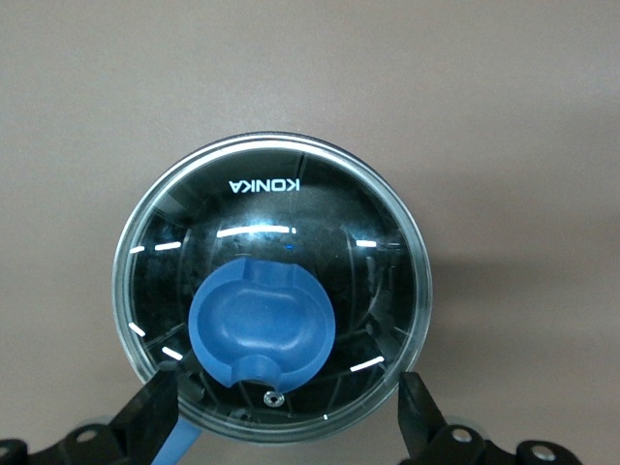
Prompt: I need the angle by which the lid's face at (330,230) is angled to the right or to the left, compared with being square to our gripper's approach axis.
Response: 1 degree to the left

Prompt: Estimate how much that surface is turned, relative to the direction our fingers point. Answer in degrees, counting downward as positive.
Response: 1

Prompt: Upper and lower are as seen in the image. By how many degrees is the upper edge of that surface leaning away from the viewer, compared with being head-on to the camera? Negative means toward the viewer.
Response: -5

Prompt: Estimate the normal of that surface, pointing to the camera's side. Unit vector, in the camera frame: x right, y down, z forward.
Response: (-0.02, 0.10, -0.99)

